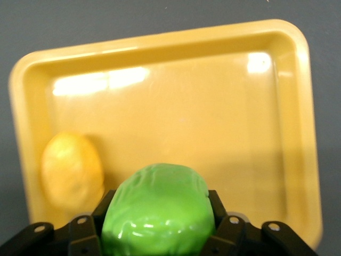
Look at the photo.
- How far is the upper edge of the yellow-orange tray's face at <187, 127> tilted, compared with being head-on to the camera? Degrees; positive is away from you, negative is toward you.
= -3
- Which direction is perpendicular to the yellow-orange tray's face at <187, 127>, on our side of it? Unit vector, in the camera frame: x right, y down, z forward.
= (-0.04, 0.05, -1.00)
